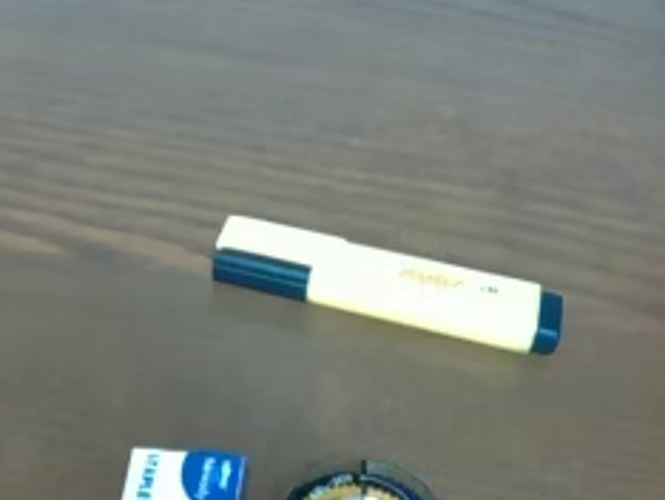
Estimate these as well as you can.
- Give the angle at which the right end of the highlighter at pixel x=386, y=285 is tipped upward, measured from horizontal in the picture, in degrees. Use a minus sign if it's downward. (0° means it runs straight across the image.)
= -13
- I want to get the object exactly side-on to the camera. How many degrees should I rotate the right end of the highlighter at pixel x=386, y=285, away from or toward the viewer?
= turn it away from the viewer by 1°
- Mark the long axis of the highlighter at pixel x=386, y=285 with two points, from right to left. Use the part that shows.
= x=562, y=326 and x=215, y=246
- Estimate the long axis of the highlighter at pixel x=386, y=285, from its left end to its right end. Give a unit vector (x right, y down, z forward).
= x=0.97, y=0.22, z=-0.08
